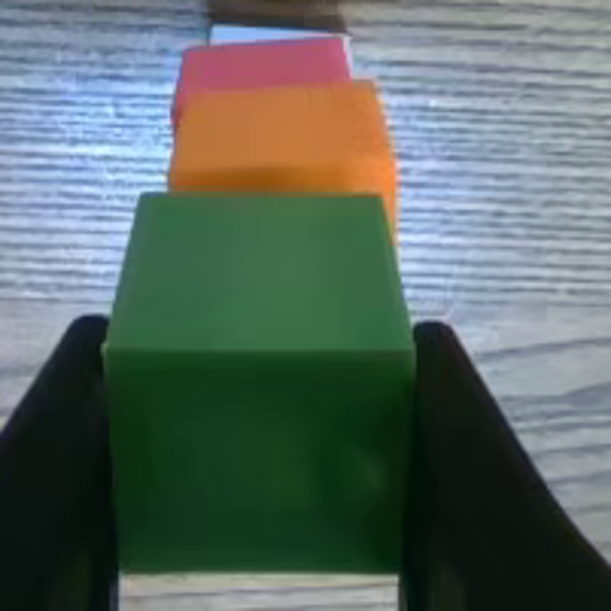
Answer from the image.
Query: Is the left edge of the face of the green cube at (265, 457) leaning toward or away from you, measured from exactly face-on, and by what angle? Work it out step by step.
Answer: Normal (right, down, forward): [0.04, 0.43, -0.90]
Result: 0 deg.
